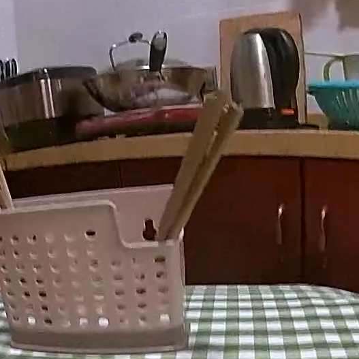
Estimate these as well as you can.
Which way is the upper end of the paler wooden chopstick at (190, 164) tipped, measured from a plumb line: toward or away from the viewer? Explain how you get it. Ends: upper (220, 91); lower (160, 238)
Axis, lower to upper (right, down, forward): (0.32, -0.80, -0.51)
Up: (-0.08, -0.99, -0.12)
Result: Toward the viewer
